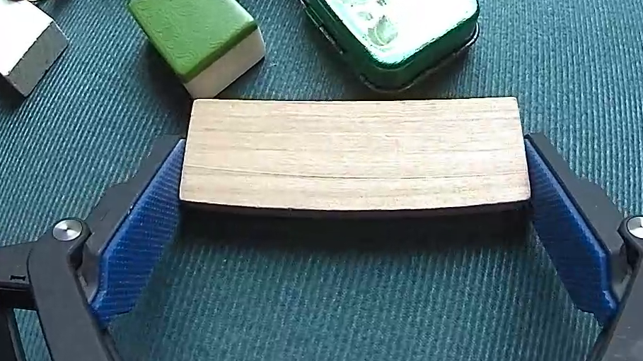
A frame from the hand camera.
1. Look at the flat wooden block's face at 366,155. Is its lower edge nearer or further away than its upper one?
nearer
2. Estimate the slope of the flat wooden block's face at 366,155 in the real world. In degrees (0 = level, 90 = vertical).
1°
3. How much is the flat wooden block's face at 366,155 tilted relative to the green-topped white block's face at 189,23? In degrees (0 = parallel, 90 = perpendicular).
1°
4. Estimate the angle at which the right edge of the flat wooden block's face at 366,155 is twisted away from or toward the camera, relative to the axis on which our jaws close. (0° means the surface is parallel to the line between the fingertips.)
toward the camera by 1°
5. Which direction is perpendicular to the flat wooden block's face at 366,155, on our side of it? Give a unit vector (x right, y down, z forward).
(-0.09, -0.26, -0.96)
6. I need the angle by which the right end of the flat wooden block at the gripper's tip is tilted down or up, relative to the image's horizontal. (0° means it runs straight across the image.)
down by 1°
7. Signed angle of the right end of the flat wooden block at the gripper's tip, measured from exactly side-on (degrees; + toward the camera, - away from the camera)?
2
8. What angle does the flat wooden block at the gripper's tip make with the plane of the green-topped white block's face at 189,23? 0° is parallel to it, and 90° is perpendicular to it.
1°
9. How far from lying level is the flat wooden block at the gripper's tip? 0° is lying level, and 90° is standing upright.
0°
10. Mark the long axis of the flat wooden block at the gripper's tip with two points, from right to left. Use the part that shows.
529,156 and 180,148
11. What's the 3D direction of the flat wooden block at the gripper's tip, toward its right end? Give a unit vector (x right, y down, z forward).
(0.99, 0.04, -0.10)
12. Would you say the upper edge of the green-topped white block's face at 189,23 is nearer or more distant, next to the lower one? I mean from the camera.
more distant
